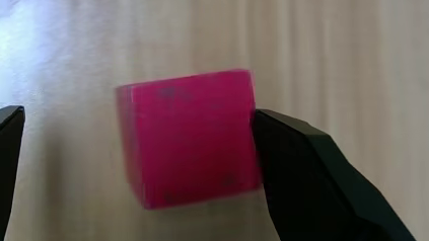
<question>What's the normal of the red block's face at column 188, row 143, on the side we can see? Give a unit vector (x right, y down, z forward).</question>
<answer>[0.39, -0.02, -0.92]</answer>
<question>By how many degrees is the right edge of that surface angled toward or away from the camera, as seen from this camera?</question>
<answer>19 deg away from the camera</answer>
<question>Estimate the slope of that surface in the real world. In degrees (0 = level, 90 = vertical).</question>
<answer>4 deg</answer>
